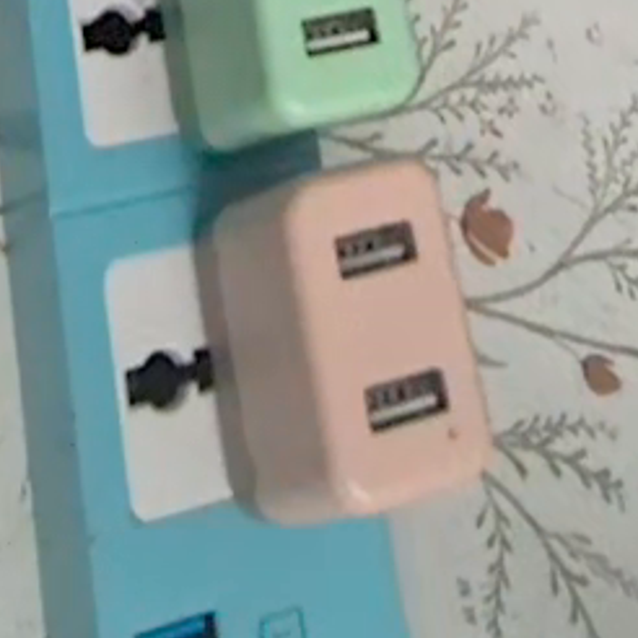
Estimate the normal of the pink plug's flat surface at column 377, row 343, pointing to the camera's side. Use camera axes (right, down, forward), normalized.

[0.34, -0.04, -0.94]

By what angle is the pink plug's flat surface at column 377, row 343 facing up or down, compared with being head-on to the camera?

2° up

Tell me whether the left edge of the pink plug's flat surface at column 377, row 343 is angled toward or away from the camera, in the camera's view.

toward the camera

